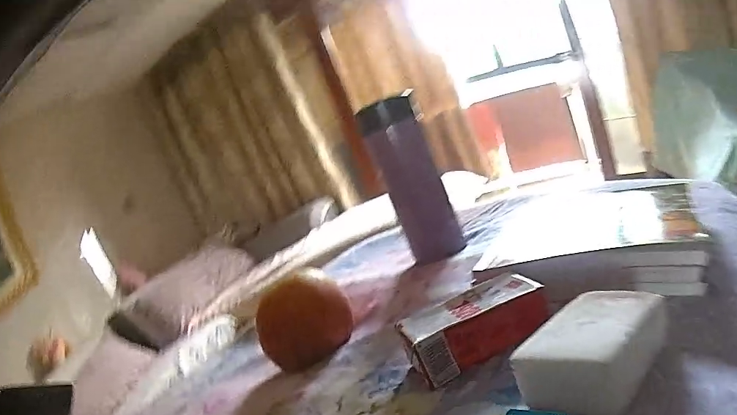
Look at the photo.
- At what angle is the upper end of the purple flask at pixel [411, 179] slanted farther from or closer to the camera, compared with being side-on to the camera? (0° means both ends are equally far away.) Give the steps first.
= Ends: upper [380, 100]; lower [443, 259]
Axis, lower to upper (right, down, forward): x=-0.41, y=-0.91, z=-0.01
Result: 0°.
